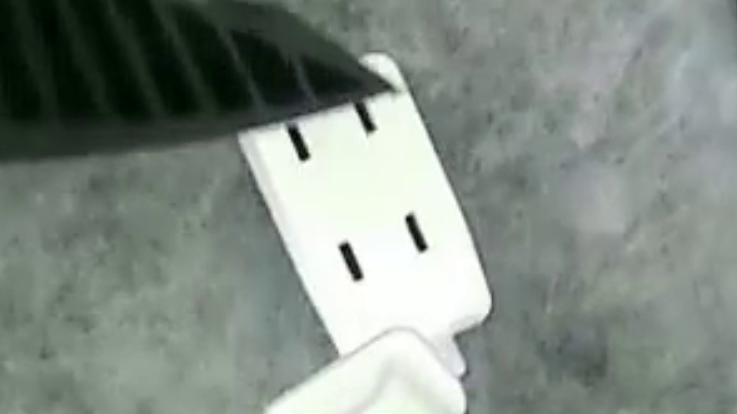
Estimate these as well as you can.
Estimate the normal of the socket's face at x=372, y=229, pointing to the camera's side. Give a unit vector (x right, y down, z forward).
(0.10, -0.08, -0.99)

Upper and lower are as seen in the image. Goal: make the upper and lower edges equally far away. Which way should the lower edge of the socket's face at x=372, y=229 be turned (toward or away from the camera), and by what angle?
turn it away from the camera by 3°

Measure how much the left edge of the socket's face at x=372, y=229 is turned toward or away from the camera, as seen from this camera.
toward the camera by 6°

